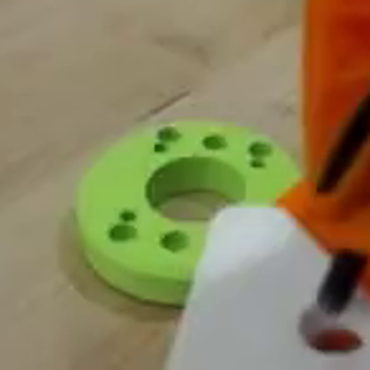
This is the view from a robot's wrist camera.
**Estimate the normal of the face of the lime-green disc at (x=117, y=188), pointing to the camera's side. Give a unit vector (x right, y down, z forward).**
x=-0.03, y=-0.73, z=-0.68

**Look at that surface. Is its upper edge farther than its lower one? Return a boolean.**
true

